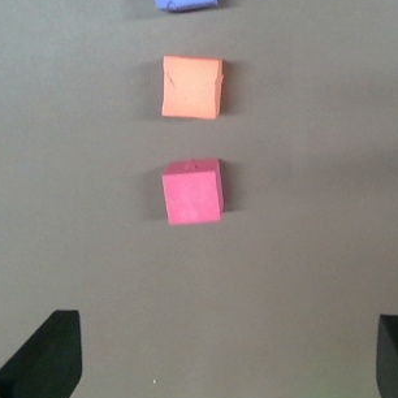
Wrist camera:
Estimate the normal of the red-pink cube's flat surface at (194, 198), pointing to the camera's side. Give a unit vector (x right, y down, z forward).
x=-0.12, y=0.30, z=-0.95
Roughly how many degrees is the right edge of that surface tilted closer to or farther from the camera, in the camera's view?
Closer by 8°
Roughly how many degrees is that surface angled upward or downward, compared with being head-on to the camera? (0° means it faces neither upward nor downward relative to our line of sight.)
Down by 18°
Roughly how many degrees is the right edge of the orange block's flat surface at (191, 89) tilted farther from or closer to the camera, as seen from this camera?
Closer by 7°
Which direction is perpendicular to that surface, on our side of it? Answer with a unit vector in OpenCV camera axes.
x=-0.11, y=0.26, z=-0.96
